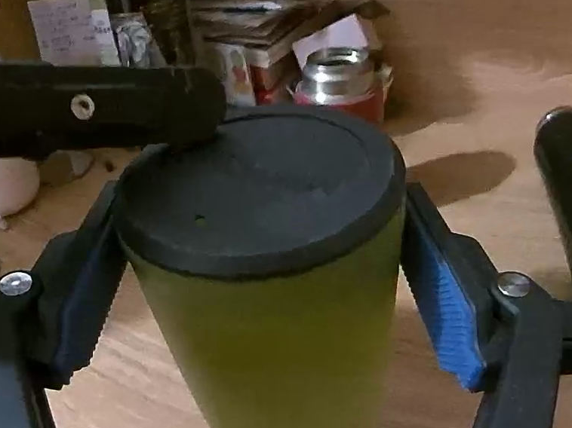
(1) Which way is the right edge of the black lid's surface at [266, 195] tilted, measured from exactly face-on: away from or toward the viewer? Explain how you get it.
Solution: Normal (right, down, forward): x=-0.09, y=-0.77, z=-0.63
Result: Toward
